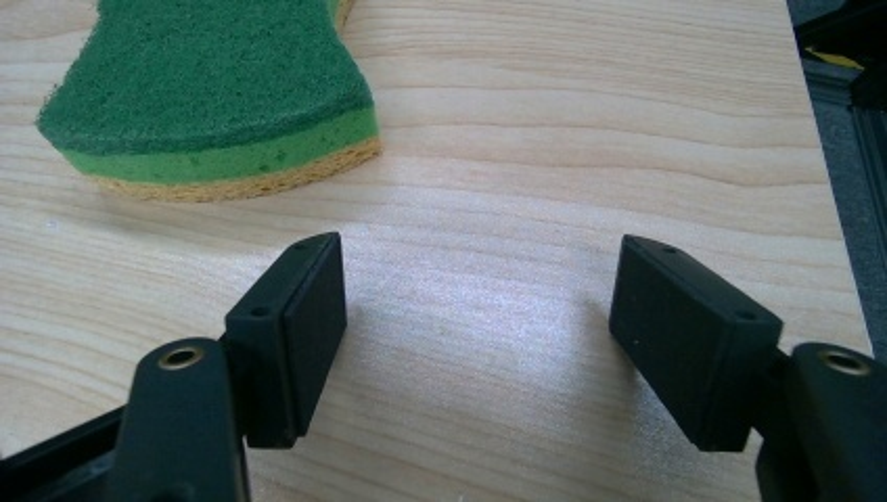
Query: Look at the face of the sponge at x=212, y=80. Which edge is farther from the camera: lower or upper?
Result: the upper edge
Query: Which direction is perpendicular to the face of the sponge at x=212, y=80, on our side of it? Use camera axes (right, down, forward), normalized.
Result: x=0.03, y=-0.39, z=-0.92
